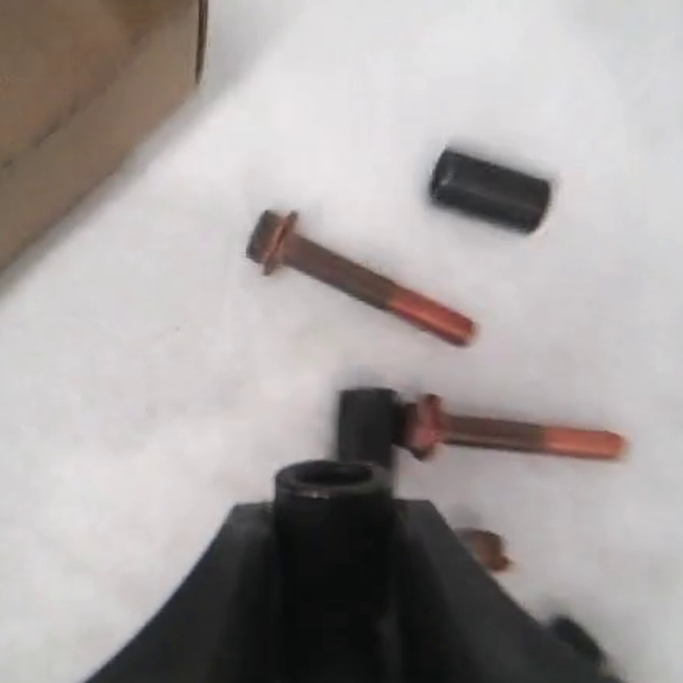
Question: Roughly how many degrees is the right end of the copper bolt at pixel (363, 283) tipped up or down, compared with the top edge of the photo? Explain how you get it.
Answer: Ends: right (473, 336); left (253, 231)
Result: down by 26°

